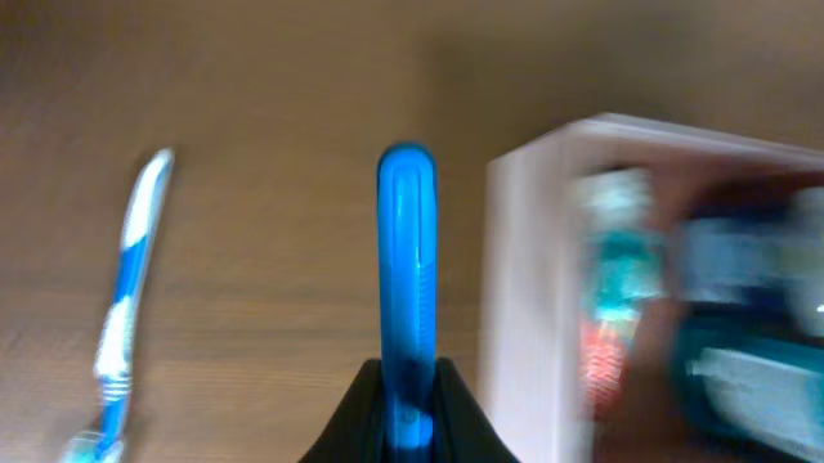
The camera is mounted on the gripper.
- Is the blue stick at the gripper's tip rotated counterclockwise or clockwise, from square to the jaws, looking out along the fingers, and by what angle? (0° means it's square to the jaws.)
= counterclockwise by 1 degree
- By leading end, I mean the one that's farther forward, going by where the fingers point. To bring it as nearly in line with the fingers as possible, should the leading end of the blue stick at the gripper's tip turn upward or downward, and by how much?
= turn it downward by 73 degrees
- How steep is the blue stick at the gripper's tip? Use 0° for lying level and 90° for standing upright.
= 11 degrees
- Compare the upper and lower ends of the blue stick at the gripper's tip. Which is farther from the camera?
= the lower end
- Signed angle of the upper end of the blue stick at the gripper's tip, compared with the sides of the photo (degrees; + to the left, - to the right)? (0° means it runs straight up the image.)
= 0
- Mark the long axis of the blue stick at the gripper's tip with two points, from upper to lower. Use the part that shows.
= (408, 144) and (408, 462)
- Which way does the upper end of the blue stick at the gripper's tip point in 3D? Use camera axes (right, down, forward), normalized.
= [0.00, -0.99, -0.16]
